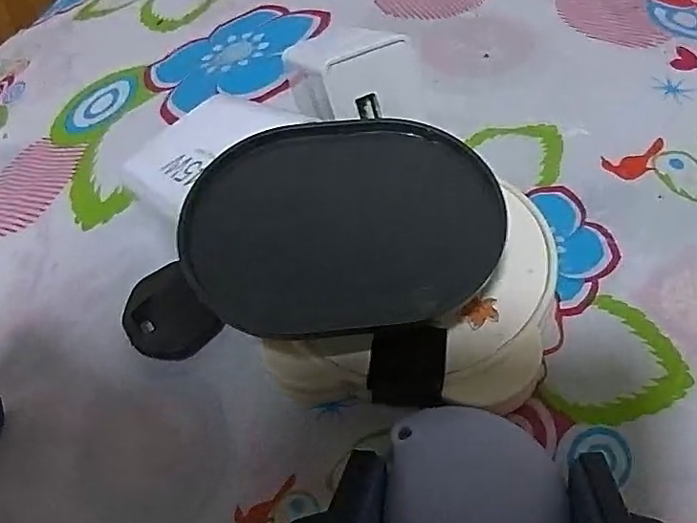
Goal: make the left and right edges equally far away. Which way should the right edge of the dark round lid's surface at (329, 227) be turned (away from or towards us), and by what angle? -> turn it 4 degrees away from us
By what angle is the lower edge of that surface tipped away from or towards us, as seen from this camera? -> 30 degrees towards
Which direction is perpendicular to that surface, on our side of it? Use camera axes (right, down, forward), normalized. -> x=-0.04, y=-0.45, z=-0.89
